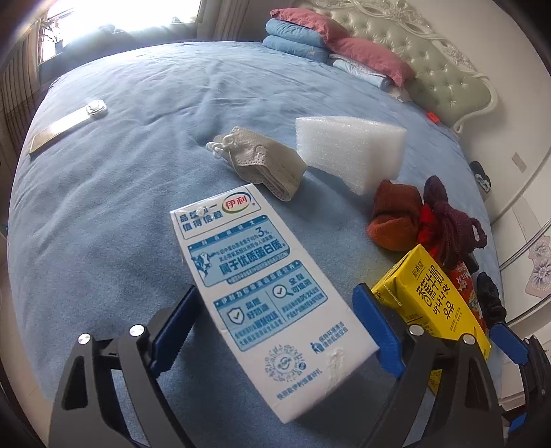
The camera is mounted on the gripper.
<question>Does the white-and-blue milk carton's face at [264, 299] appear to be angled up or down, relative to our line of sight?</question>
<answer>up</answer>
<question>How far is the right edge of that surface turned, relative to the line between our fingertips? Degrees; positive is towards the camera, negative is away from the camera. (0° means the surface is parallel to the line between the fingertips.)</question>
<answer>-7</answer>
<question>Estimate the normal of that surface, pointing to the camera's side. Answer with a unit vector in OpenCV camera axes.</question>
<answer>x=0.14, y=-0.57, z=-0.81</answer>
